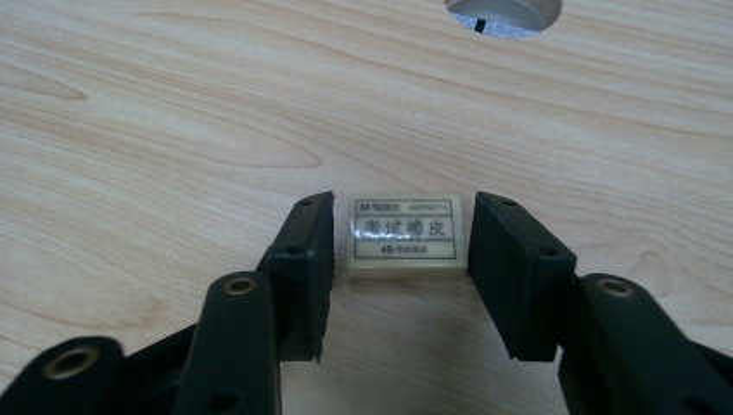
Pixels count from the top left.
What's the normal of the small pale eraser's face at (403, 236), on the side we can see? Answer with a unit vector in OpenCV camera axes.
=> [-0.04, -0.35, -0.93]
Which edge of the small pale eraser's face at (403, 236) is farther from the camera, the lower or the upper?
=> The upper edge.
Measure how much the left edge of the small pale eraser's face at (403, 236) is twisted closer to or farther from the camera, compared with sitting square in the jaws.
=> Farther from the camera by 3°.
